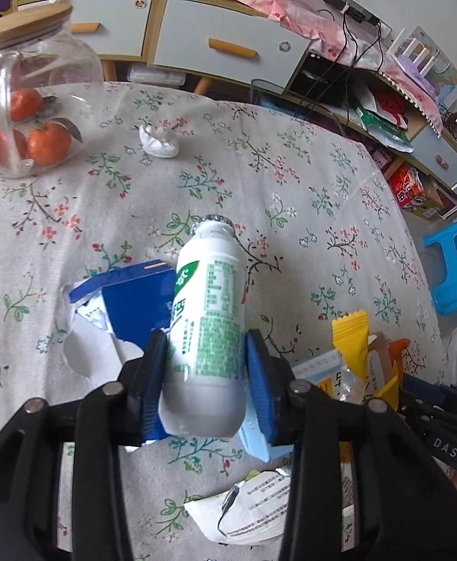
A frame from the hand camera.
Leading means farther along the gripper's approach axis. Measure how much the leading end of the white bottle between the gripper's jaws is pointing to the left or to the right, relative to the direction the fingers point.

To the right by 5°.

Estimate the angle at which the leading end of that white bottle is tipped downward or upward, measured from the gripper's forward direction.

Upward by 37°.

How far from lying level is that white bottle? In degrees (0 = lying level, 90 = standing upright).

13°.

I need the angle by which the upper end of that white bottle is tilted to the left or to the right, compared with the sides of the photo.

To the right by 4°.

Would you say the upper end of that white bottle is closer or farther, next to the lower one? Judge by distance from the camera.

Farther.

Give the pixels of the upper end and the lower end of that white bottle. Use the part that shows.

(215, 215) and (200, 436)

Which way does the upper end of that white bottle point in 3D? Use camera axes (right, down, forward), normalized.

x=0.01, y=-0.81, z=0.59

